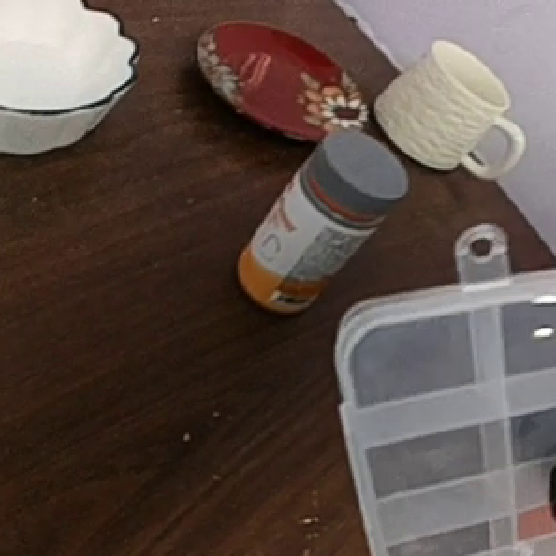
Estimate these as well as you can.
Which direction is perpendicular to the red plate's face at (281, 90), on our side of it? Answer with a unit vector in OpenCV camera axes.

[0.41, -0.58, -0.70]

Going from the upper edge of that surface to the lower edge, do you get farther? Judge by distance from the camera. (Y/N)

N

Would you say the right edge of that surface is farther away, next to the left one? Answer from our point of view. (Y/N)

Y

